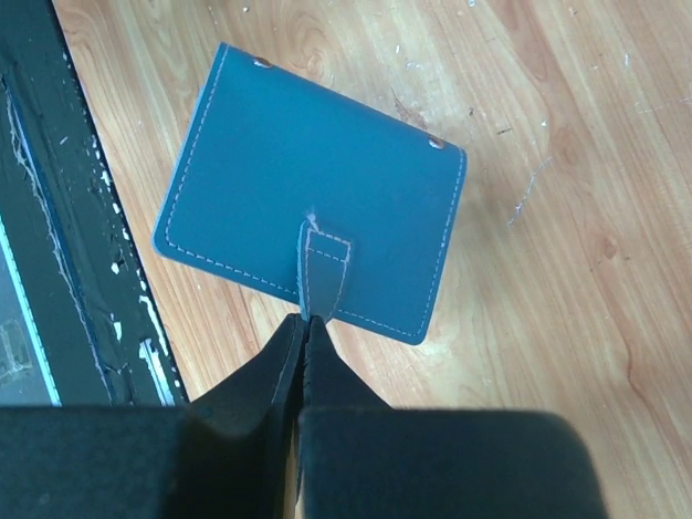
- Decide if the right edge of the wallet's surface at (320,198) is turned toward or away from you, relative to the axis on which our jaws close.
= Away
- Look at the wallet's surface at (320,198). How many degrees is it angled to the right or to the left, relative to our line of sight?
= 12° right
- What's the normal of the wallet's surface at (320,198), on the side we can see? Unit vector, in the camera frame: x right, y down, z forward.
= [0.27, -0.01, -0.96]
